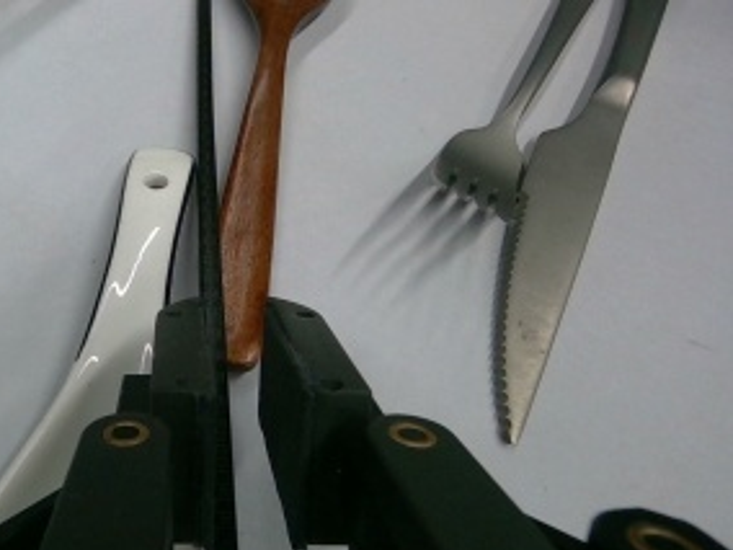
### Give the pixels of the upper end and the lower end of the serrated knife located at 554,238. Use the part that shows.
637,1 and 485,433

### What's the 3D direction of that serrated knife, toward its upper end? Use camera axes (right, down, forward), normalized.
(0.36, -0.75, 0.56)

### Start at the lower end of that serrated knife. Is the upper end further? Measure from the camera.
Yes

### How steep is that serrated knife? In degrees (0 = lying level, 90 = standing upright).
2°

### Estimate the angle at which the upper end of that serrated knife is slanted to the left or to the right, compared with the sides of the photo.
Right by 19°

